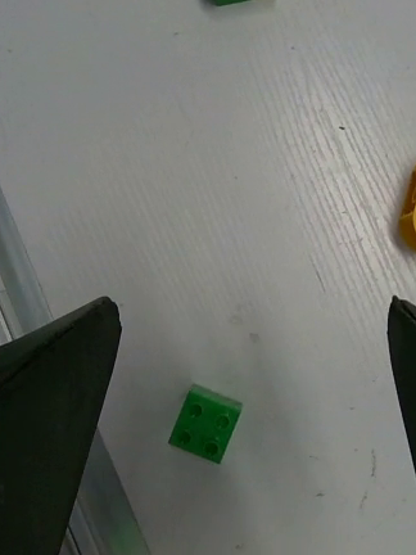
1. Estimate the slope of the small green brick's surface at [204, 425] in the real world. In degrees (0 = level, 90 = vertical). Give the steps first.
Normal (right, down, forward): (-0.07, -0.02, -1.00)
Up: (-0.12, 0.00, -0.99)
Result: 3 deg
